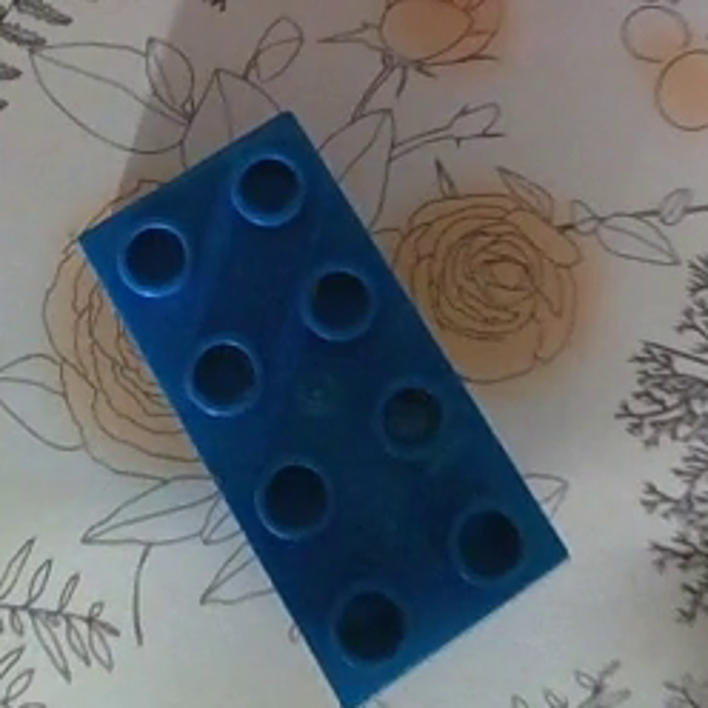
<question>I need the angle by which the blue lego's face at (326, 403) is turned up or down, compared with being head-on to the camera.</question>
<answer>Down by 5 deg.</answer>
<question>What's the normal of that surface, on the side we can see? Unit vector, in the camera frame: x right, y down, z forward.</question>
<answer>(0.06, 0.04, -1.00)</answer>
